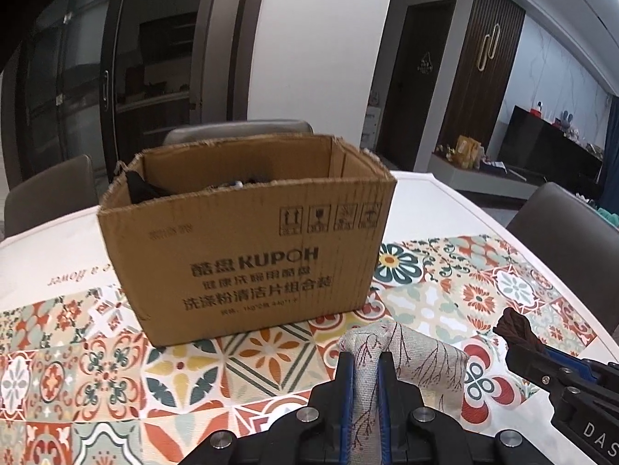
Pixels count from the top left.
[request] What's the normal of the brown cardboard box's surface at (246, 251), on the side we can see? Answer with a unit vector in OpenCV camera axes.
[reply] (0.26, 0.55, -0.80)
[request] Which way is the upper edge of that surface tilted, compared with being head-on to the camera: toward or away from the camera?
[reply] toward
